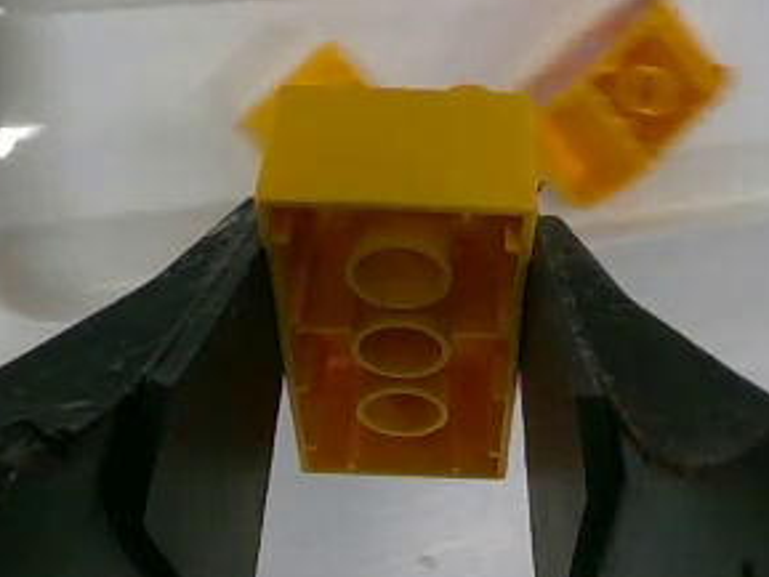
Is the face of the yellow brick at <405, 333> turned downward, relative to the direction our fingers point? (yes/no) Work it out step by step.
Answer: Normal (right, down, forward): [-0.08, 0.75, -0.65]
Fingers: [0.04, -0.86, 0.50]
Result: No.
